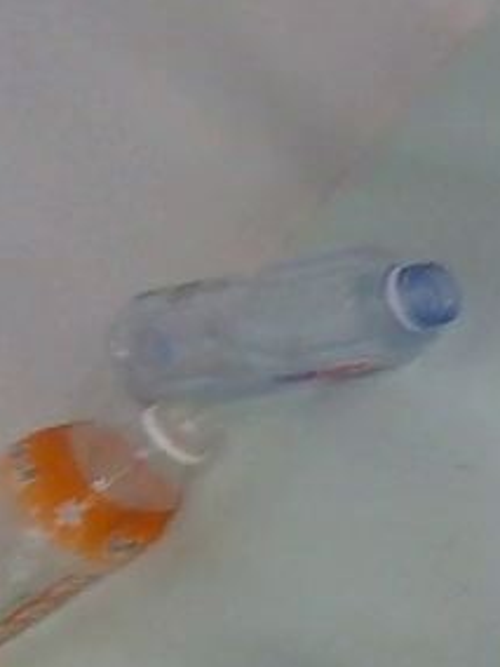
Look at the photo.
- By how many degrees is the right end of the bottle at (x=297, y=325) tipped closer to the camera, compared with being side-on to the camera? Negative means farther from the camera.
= 39
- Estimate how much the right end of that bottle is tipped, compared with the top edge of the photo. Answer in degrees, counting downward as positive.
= -11
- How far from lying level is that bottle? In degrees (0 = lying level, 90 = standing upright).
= 3 degrees
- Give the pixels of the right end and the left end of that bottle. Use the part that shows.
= (x=459, y=294) and (x=112, y=361)
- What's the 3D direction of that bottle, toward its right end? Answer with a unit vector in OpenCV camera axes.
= [0.73, -0.20, -0.65]
